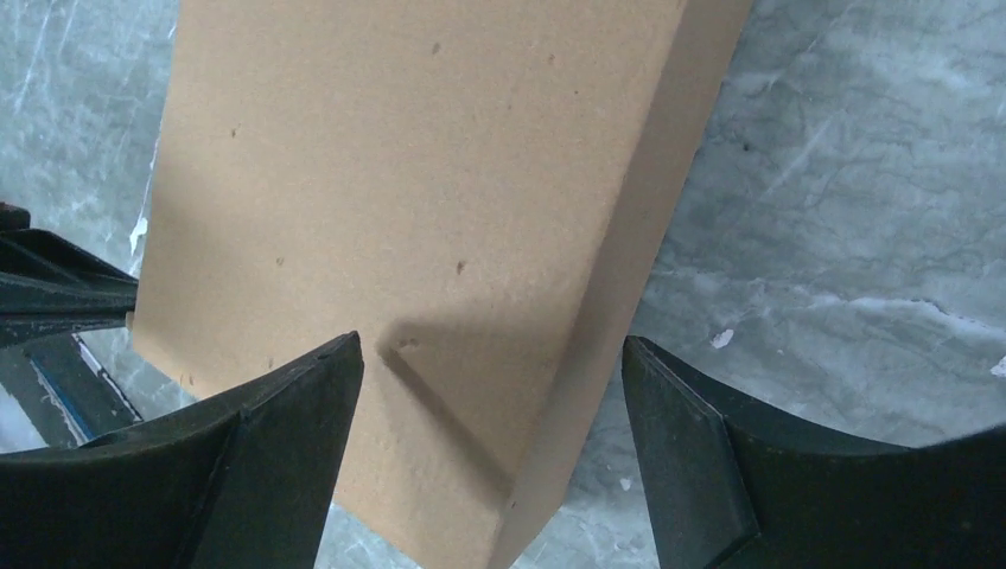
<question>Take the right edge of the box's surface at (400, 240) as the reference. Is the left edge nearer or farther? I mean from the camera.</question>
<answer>Farther</answer>
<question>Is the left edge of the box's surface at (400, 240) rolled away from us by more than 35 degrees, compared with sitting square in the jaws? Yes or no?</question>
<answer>No</answer>
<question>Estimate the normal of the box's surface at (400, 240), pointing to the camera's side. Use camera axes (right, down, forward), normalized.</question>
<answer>x=-0.46, y=0.08, z=-0.88</answer>
